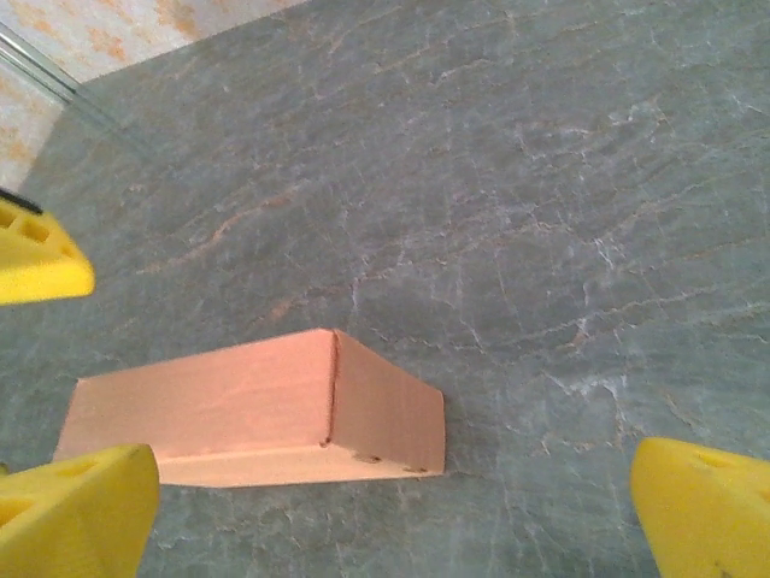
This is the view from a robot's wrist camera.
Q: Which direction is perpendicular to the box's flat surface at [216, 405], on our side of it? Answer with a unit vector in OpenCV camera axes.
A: [-0.46, -0.39, -0.80]
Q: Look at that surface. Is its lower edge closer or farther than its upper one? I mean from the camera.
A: Closer
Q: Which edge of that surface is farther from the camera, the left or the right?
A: The left edge
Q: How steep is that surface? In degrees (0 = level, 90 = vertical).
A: 0 degrees
